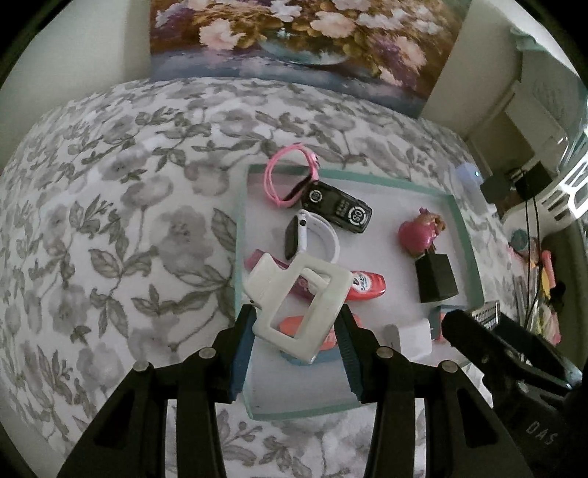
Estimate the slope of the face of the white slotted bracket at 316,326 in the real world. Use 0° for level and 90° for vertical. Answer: 21 degrees
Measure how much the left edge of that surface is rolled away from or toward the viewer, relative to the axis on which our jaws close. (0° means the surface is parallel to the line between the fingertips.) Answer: away by 7 degrees
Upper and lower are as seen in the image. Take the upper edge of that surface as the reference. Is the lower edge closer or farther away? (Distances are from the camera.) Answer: closer
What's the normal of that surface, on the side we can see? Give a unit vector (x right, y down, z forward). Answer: x=-0.11, y=-0.60, z=-0.79
